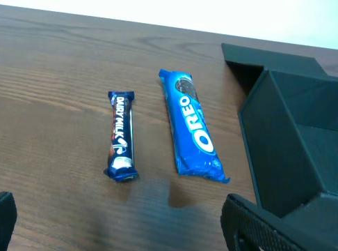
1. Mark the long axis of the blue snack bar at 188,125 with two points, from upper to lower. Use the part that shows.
173,65 and 202,187
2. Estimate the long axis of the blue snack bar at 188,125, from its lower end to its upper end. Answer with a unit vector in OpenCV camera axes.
[-0.13, -0.78, 0.61]
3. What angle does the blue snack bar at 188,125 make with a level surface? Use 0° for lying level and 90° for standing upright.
5 deg
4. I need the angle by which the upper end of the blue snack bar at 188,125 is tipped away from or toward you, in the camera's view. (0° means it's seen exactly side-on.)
Away from me by 40 deg
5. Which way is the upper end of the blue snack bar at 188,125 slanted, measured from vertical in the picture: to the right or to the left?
To the left
